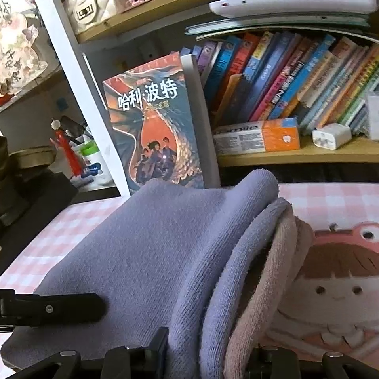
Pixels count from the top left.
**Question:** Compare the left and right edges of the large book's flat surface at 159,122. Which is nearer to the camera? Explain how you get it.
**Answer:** Normal (right, down, forward): (-0.56, 0.32, -0.76)
Result: the right edge

